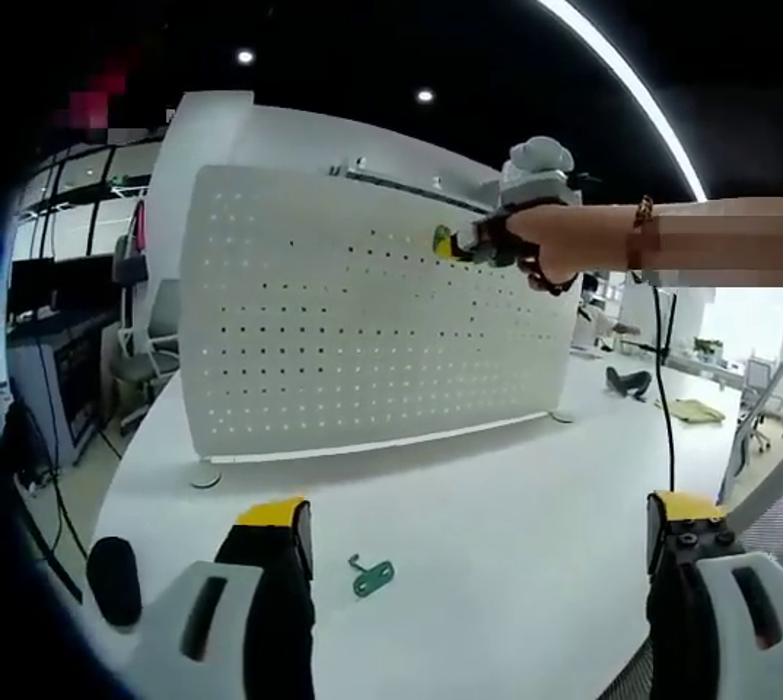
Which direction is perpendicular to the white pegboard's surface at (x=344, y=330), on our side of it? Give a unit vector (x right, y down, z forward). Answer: [0.39, 0.24, -0.89]
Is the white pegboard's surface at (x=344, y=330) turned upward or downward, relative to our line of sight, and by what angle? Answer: 11° downward
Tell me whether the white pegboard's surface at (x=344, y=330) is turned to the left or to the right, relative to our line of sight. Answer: to the right
